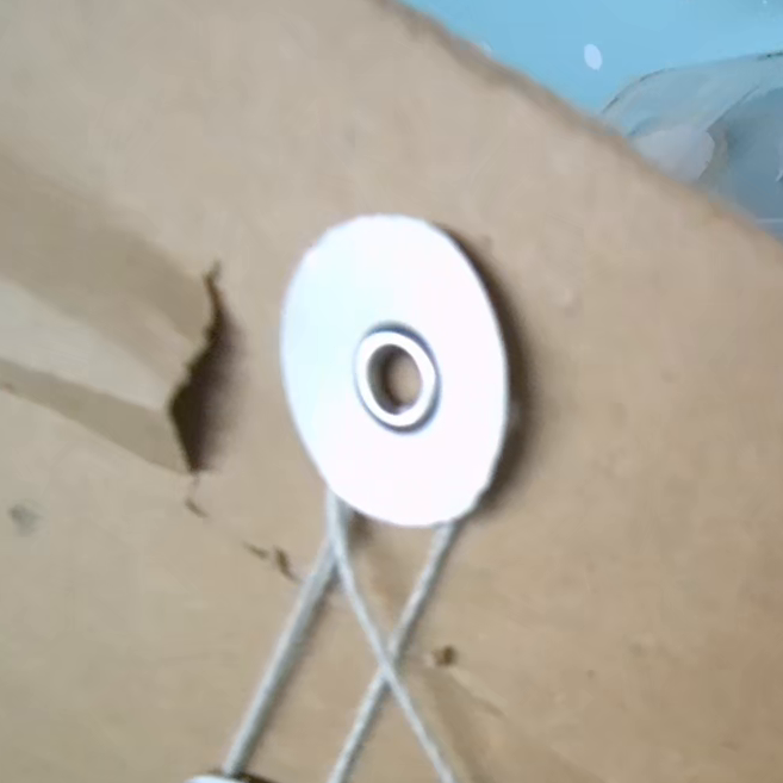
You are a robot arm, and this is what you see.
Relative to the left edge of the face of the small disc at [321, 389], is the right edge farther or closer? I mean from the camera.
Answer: Closer.
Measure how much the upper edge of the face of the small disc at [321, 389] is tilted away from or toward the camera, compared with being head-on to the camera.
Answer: 6° toward.
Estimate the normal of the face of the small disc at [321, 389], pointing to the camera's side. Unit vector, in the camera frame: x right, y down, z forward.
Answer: x=-0.61, y=0.07, z=-0.79
